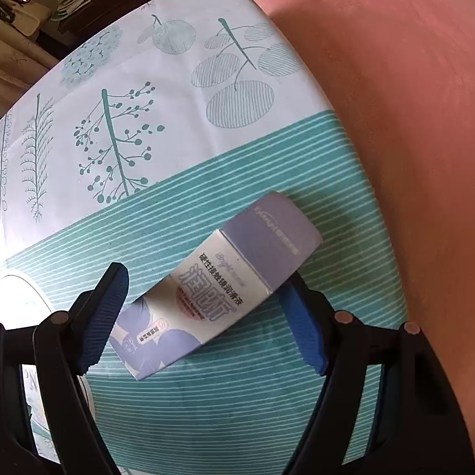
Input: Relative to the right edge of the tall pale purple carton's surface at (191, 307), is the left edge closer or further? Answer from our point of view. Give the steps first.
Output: Normal (right, down, forward): x=-0.20, y=-0.06, z=-0.98
Result: further
